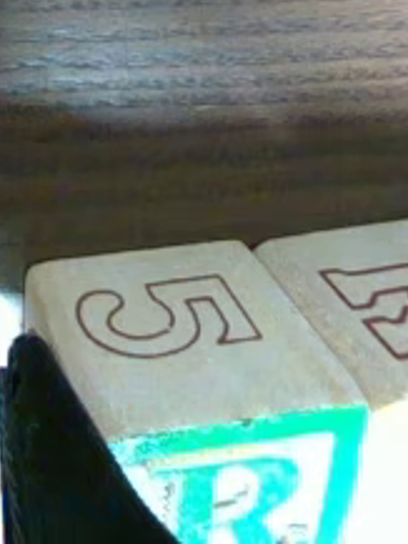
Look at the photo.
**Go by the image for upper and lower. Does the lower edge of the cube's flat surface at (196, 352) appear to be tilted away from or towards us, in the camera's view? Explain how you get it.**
Normal (right, down, forward): (0.11, -0.80, -0.60)
Result: Towards.

